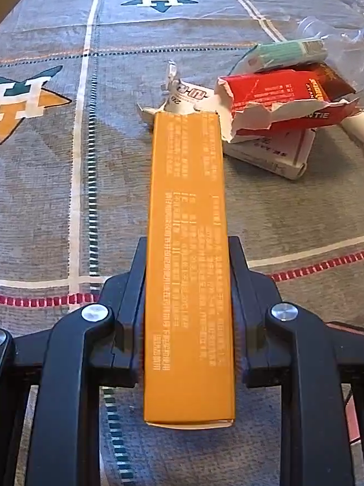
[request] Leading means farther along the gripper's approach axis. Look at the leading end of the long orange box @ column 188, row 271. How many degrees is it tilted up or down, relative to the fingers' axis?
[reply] 41 degrees up
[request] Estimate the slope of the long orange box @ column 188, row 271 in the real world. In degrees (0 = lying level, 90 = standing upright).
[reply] 12 degrees
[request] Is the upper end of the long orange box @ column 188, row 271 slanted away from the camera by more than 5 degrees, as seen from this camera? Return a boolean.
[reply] True
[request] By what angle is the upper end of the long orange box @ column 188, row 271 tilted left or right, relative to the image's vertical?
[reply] 1 degree left
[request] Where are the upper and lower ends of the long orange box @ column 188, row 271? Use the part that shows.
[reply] column 187, row 111 and column 190, row 428
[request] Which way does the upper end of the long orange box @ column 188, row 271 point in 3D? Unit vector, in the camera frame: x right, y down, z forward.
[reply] x=0.00, y=-0.95, z=0.33
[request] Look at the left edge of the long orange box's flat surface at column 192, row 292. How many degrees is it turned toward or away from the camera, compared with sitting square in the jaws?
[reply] 4 degrees toward
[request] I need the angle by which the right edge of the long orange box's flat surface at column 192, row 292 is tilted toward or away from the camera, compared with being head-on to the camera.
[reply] 5 degrees away
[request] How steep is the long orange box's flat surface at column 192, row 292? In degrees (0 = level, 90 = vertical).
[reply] 12 degrees
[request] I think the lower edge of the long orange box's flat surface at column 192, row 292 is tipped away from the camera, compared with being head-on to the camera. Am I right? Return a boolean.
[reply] False
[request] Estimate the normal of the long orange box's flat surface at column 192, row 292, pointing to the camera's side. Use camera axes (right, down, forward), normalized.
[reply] x=0.07, y=-0.32, z=-0.94
